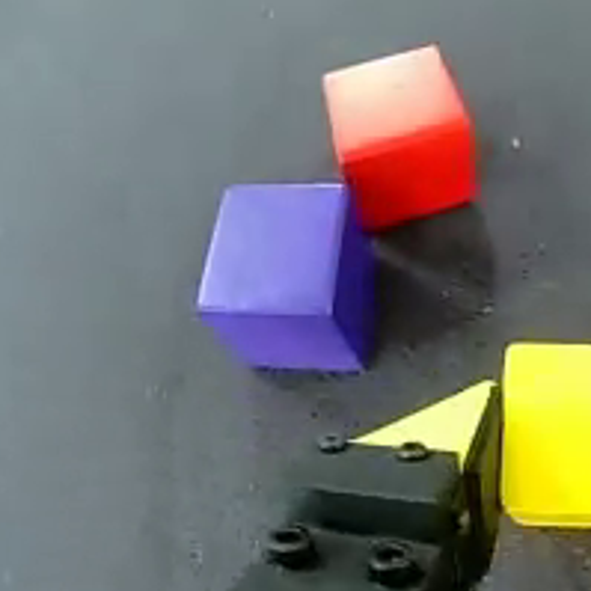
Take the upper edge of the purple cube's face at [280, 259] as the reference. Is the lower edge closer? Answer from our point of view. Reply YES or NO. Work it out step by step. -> Normal (right, down, forward): [-0.32, -0.44, -0.84]
Result: YES
